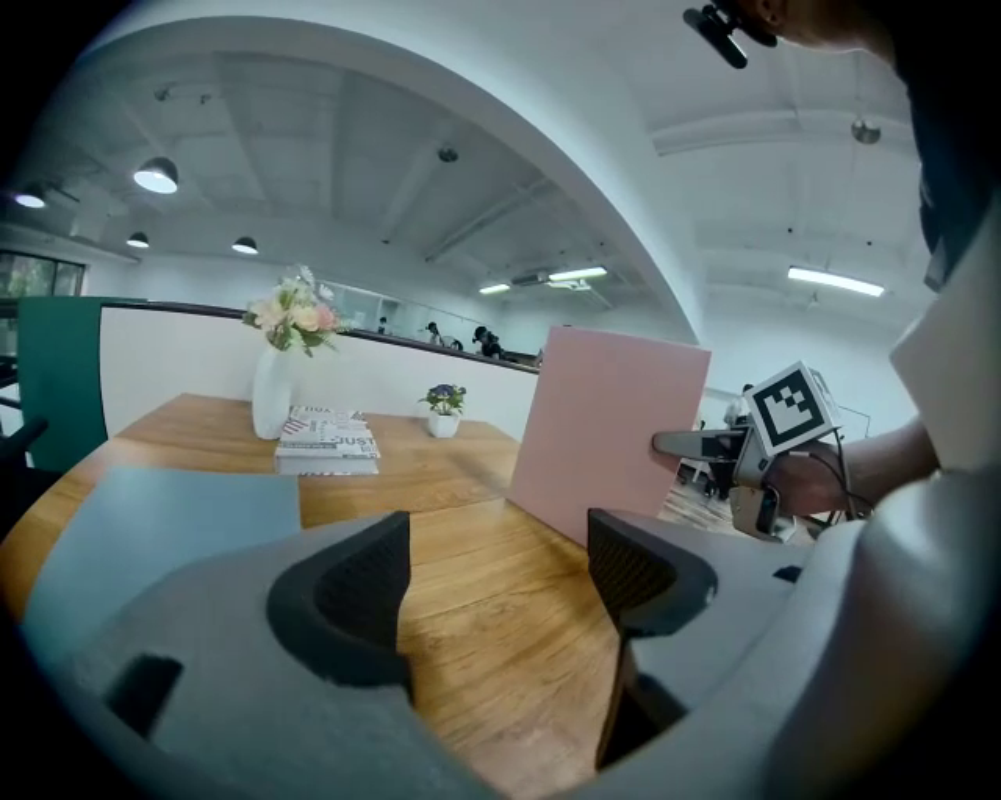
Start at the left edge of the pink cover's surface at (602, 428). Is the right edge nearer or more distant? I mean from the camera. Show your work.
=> Normal (right, down, forward): x=-0.66, y=-0.04, z=-0.75
Result: nearer
